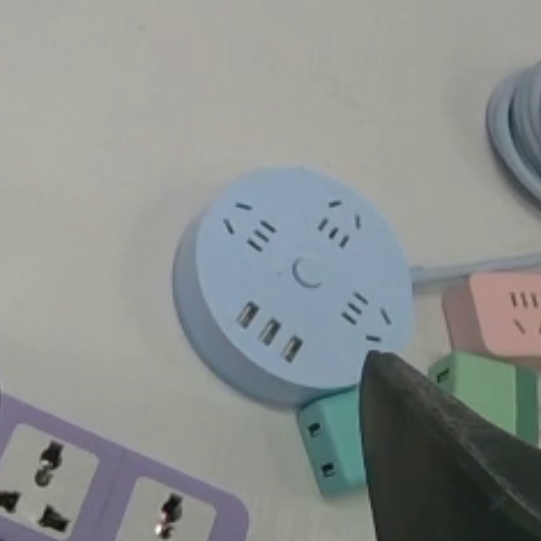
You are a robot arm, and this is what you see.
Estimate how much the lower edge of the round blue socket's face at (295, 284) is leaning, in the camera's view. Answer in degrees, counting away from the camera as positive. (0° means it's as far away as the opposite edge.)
-24
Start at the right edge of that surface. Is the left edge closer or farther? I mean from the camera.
Closer
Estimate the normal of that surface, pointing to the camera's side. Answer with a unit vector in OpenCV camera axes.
x=0.40, y=-0.39, z=-0.83
